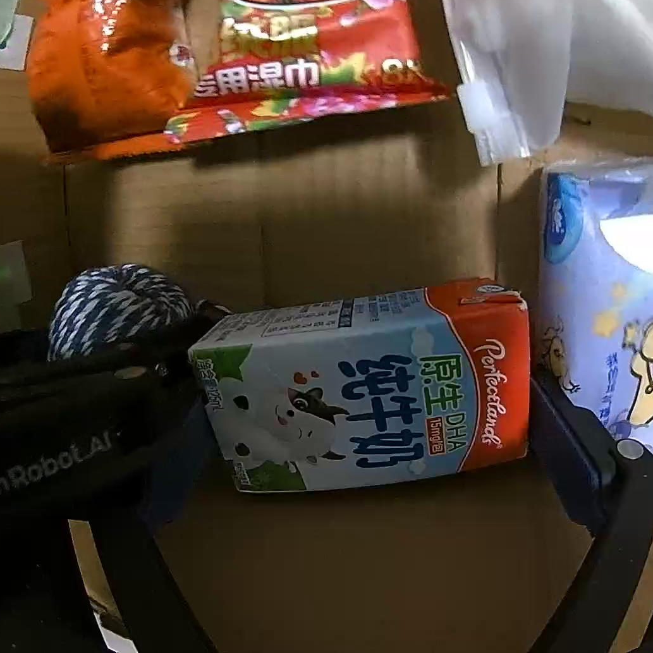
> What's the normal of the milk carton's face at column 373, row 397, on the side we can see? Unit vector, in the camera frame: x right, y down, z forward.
(-0.13, 0.38, -0.92)
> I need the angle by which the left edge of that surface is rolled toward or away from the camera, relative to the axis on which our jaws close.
Away from the camera by 1 degree
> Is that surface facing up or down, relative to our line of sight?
Down
